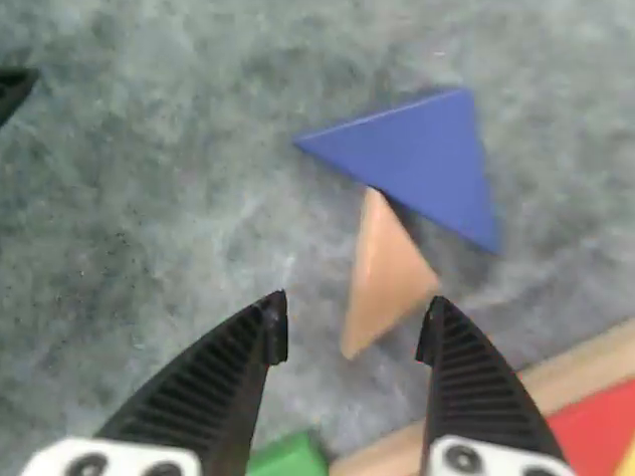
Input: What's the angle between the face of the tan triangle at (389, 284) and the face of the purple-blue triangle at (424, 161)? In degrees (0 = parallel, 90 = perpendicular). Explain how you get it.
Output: Normal (right, down, forward): x=0.06, y=0.21, z=-0.98
Other normal: x=-0.01, y=0.24, z=-0.97
Result: 4 degrees
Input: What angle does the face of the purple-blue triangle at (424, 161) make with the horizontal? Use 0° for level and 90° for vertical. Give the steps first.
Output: Normal (right, down, forward): x=-0.01, y=0.24, z=-0.97
Up: x=0.03, y=0.23, z=-0.97
Result: 2 degrees
